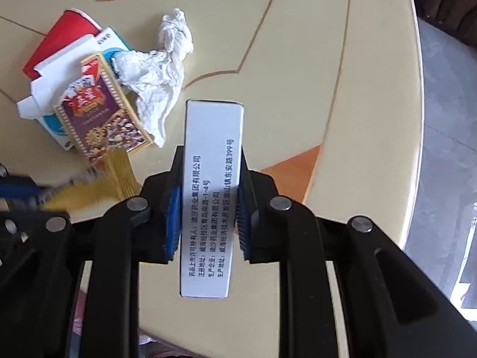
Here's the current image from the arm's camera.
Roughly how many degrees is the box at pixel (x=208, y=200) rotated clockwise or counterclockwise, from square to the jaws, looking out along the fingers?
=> 2 deg clockwise
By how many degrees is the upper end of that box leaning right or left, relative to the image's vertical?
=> 2 deg right
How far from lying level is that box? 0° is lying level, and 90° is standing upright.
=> 26 deg
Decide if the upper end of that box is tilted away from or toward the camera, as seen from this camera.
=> Toward
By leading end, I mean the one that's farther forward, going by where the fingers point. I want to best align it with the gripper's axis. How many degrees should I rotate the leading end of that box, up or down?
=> Turn it 71 deg down
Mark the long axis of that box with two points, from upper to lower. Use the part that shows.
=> (x=212, y=100) and (x=204, y=298)
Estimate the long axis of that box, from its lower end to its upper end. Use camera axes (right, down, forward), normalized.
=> [0.04, -0.96, -0.26]
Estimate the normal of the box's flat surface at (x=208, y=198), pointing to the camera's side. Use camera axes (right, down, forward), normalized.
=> [0.12, 0.26, -0.96]
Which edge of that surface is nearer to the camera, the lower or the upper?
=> Upper
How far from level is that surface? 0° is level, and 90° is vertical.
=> 27 deg
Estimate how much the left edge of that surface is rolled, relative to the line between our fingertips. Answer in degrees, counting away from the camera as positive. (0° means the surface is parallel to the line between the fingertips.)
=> 0
